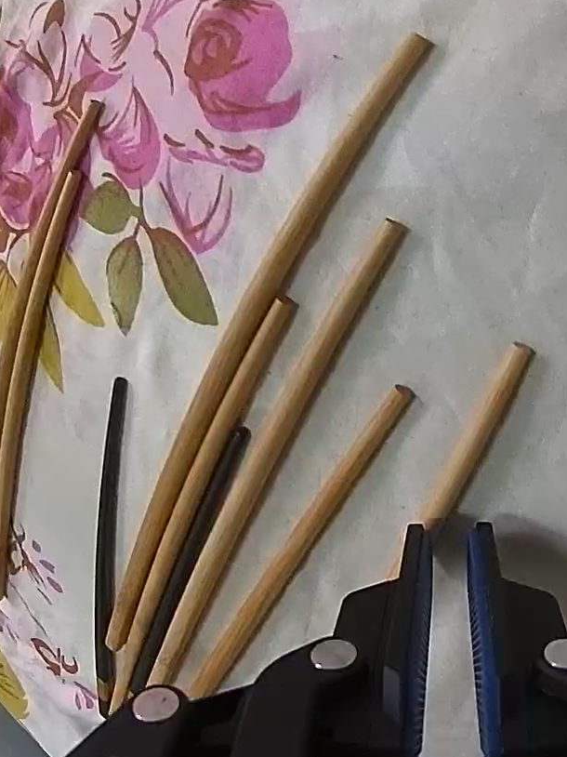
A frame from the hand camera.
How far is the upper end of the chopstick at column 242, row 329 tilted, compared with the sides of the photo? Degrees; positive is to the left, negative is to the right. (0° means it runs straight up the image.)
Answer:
-27
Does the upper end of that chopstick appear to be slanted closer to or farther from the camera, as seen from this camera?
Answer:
Closer to the camera.
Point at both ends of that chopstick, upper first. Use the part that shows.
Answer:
column 423, row 37 and column 110, row 645
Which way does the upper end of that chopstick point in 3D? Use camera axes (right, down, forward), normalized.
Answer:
(0.43, -0.74, -0.51)
